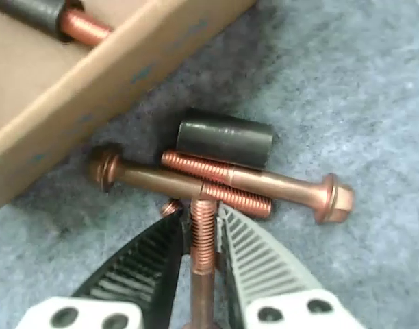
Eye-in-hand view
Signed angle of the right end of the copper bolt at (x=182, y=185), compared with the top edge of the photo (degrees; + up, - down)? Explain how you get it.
Ends: right (x=271, y=206); left (x=89, y=163)
Result: -13
